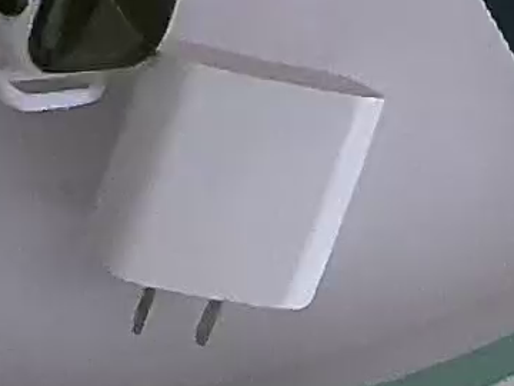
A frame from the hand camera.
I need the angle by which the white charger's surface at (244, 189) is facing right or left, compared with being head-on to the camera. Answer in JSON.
{"direction": "right", "degrees": 10}
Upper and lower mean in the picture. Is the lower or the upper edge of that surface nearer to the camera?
Upper.
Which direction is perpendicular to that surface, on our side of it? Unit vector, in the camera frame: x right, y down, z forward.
x=0.18, y=0.36, z=-0.91
